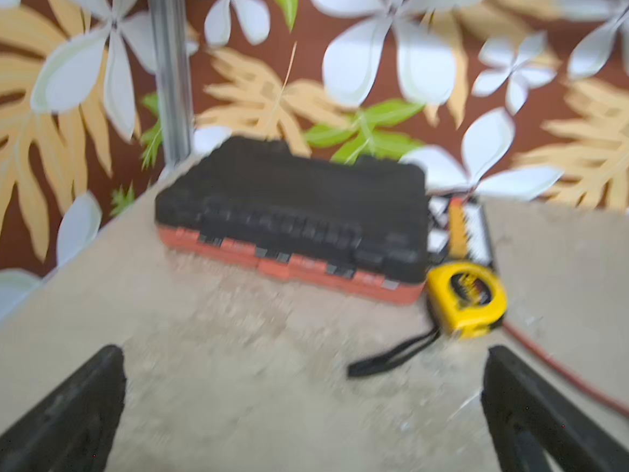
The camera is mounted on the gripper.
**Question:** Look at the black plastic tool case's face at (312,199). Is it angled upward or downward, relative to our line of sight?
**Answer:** Upward

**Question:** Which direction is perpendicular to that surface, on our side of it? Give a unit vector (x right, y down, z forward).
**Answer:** x=0.06, y=-0.82, z=-0.57

